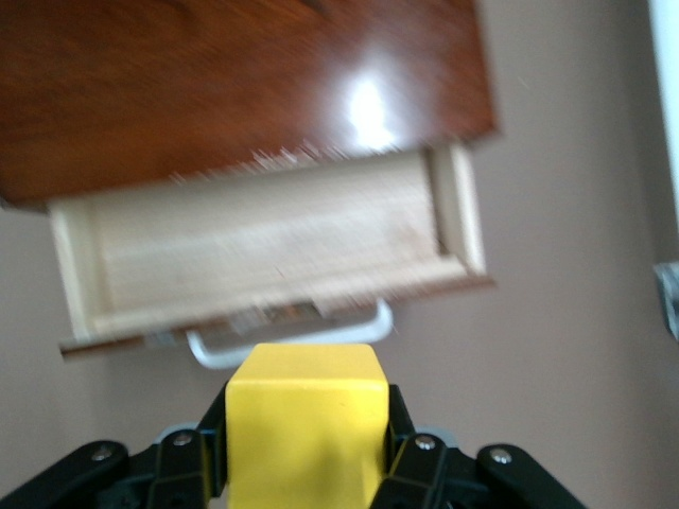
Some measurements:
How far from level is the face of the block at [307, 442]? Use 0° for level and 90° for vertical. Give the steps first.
Normal (right, down, forward): (0.05, -0.01, -1.00)
Up: (0.11, 0.01, -0.99)
Result: 4°
